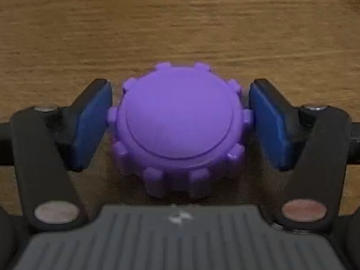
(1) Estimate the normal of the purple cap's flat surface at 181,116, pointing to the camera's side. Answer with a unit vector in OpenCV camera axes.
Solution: [-0.05, -0.50, -0.87]
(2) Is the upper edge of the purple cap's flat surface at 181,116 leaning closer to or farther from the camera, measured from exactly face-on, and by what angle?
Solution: 32 degrees farther
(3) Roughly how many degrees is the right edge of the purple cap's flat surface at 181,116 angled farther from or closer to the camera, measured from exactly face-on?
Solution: 3 degrees closer
